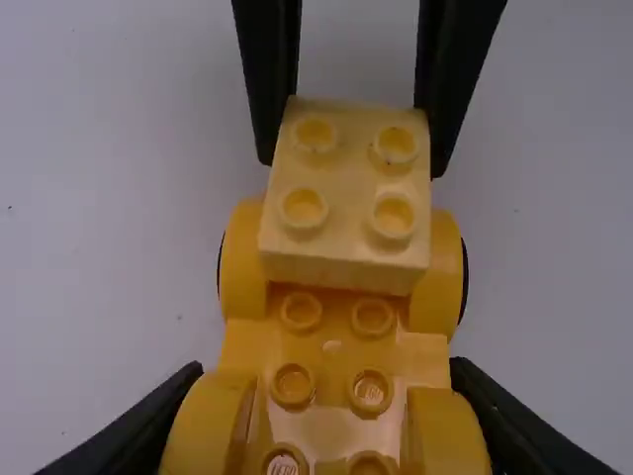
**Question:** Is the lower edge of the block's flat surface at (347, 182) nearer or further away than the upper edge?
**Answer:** nearer

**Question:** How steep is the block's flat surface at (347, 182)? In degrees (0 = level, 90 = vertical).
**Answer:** 10°

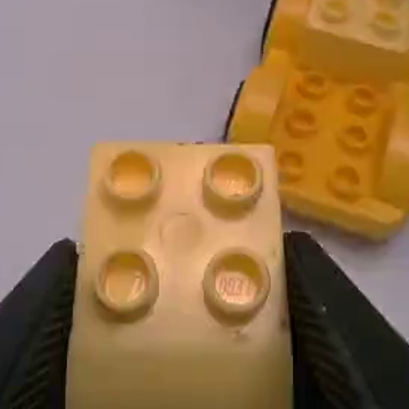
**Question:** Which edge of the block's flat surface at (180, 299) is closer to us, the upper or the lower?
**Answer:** the lower edge

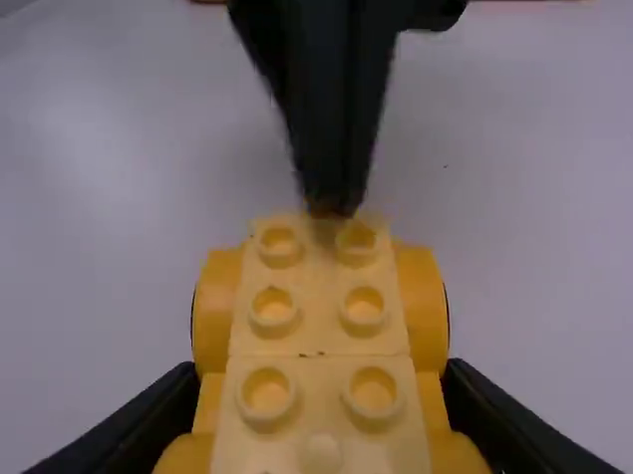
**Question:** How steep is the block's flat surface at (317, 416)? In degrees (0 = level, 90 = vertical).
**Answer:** 1°

